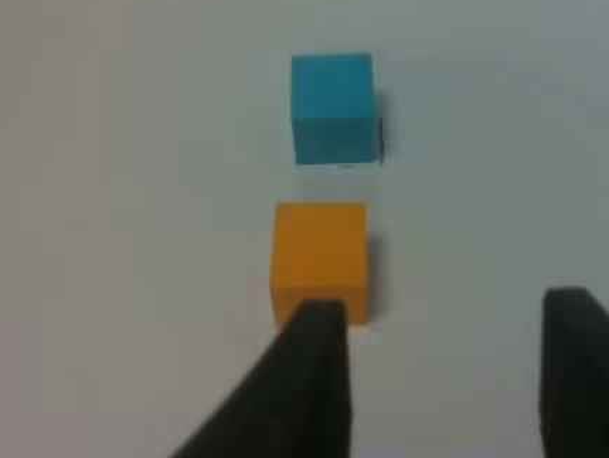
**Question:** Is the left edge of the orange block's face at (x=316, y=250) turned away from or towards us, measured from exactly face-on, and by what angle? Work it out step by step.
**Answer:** Normal (right, down, forward): [-0.04, -0.49, -0.87]
Result: 2 degrees away

